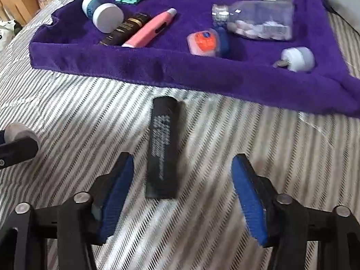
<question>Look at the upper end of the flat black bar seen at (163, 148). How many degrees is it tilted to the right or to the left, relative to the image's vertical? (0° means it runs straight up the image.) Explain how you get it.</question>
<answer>Ends: upper (165, 96); lower (161, 200)
Result: 2 deg right.</answer>
